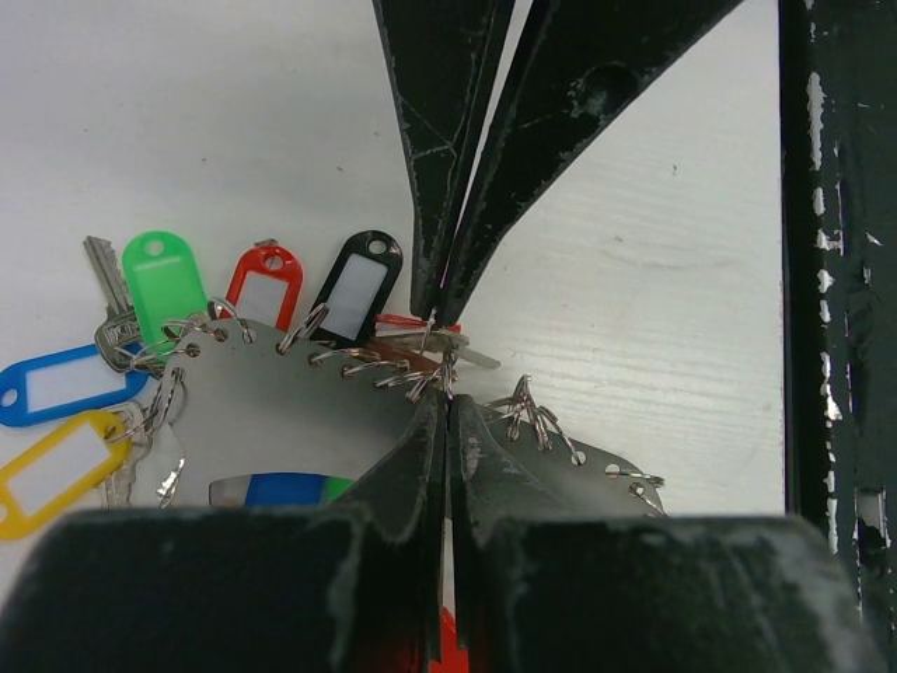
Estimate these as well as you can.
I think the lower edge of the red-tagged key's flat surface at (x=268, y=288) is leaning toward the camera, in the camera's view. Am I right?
Yes.
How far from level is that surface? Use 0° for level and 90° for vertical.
1 degree.
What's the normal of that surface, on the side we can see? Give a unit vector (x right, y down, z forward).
(0.05, -0.24, -0.97)
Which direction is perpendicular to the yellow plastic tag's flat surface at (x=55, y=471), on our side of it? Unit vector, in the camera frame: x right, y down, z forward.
(0.03, -0.24, -0.97)
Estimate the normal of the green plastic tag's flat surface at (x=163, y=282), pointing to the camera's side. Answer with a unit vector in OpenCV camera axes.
(0.15, -0.31, -0.94)
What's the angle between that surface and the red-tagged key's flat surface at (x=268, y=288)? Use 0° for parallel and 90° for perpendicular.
7 degrees.
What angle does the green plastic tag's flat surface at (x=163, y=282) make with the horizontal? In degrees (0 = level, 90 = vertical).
6 degrees.
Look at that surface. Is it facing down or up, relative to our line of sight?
Up.
